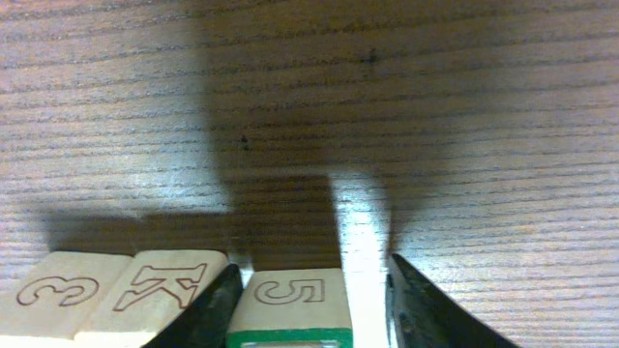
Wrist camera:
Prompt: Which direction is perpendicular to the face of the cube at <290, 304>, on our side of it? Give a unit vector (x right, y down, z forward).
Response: (0.00, -0.97, -0.24)

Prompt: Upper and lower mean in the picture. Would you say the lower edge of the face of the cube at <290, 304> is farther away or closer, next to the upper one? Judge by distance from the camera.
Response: Closer

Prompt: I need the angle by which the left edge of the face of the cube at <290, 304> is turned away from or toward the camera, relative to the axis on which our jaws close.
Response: Away by 1 deg

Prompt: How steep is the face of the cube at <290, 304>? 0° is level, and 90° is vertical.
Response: 78 deg

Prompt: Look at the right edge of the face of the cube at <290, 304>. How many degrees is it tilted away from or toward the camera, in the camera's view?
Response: Toward by 2 deg

